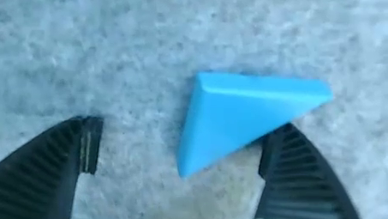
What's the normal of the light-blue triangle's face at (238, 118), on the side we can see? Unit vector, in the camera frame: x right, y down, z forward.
(0.12, 0.65, -0.75)
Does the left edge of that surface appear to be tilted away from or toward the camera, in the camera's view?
Toward the camera.
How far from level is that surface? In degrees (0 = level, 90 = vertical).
2°.
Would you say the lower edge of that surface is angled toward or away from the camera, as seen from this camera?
Away from the camera.
